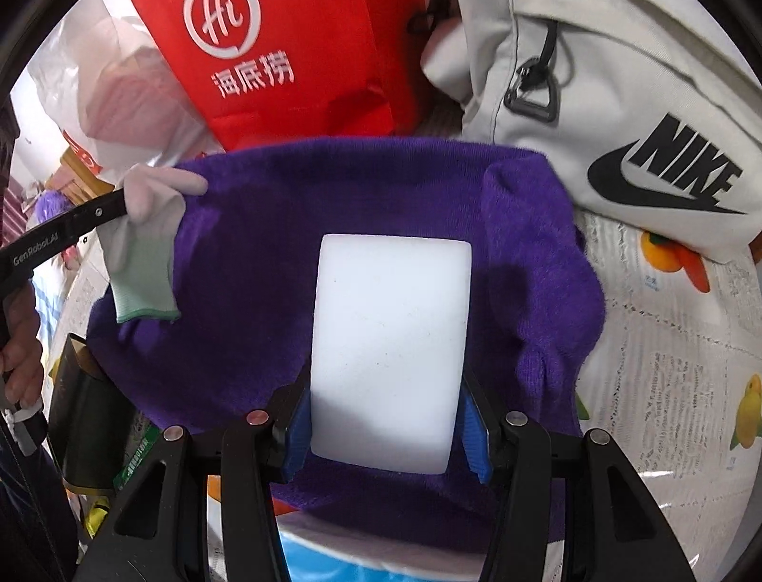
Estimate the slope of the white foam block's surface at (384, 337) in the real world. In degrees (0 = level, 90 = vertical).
18°
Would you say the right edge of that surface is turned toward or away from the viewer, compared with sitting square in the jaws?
toward
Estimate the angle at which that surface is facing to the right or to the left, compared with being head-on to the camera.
left by 9°
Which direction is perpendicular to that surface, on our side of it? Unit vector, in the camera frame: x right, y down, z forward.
[-0.17, -0.13, -0.98]
